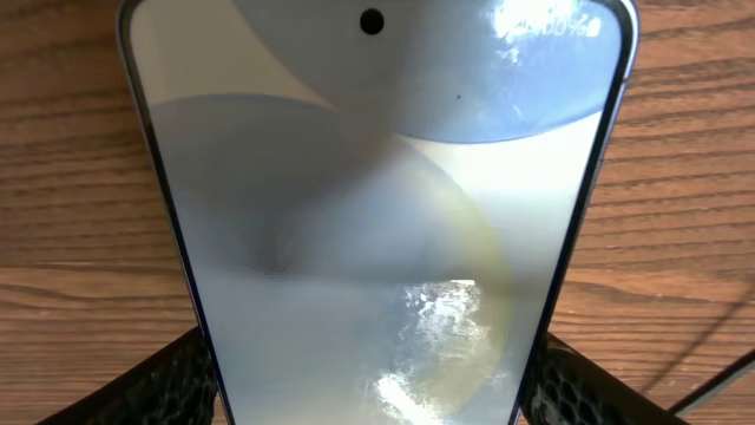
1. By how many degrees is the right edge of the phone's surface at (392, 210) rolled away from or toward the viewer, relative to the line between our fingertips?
2° toward the viewer
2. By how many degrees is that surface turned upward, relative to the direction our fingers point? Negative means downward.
-2
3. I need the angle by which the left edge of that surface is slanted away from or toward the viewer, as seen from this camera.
1° away from the viewer
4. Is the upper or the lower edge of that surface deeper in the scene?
The lower edge
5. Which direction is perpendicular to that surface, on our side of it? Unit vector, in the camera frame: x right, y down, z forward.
x=-0.04, y=0.47, z=-0.88
